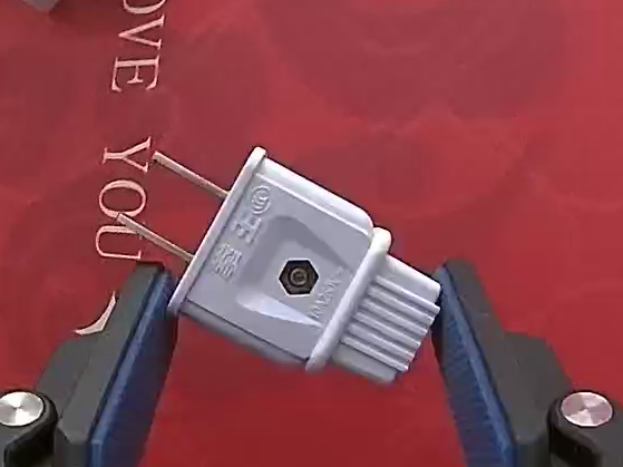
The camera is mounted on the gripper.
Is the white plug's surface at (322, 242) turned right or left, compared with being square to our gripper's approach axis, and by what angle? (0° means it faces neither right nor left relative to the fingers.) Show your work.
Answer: Normal (right, down, forward): (0.07, 0.04, -1.00)
Fingers: (-0.01, -0.44, 0.90)
Result: 4 degrees right.
